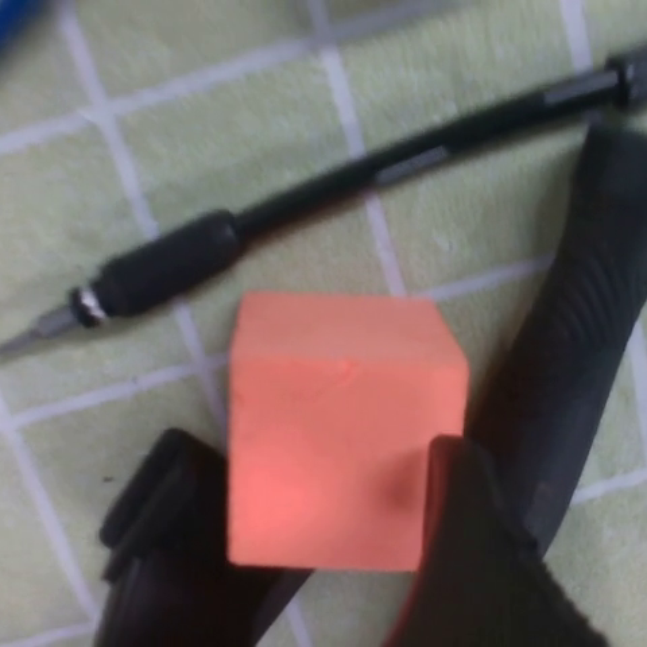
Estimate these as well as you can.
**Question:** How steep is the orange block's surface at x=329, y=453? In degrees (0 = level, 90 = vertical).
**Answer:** 3 degrees

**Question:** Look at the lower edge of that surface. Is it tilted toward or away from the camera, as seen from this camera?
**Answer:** away from the camera

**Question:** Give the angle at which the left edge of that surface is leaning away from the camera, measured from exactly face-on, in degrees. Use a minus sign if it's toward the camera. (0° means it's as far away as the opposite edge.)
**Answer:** -3

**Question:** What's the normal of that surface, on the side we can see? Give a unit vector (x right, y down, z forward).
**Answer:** x=0.04, y=0.26, z=-0.97

